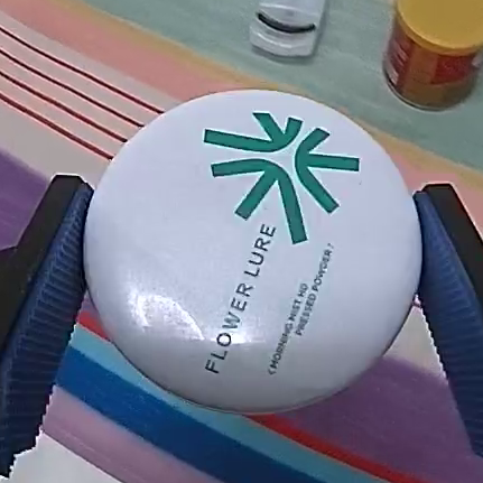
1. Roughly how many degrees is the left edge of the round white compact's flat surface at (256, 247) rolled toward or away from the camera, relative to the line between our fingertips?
toward the camera by 1 degree
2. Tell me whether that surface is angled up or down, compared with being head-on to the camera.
up
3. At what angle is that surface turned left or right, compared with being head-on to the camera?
right by 2 degrees
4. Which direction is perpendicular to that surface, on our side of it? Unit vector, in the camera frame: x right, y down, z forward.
(0.01, -0.35, -0.94)
